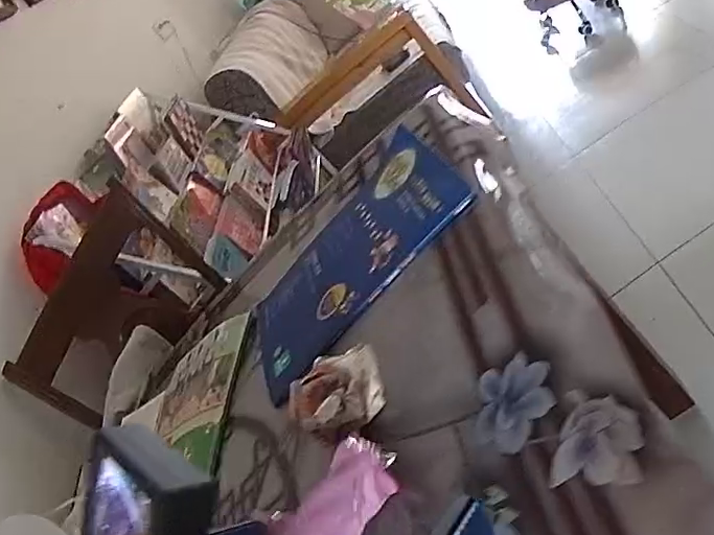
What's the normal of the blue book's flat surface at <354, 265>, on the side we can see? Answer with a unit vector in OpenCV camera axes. [-0.70, -0.57, -0.44]
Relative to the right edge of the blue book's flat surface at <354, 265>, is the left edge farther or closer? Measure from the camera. Farther
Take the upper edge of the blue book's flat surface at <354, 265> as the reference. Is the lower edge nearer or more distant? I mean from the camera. Nearer
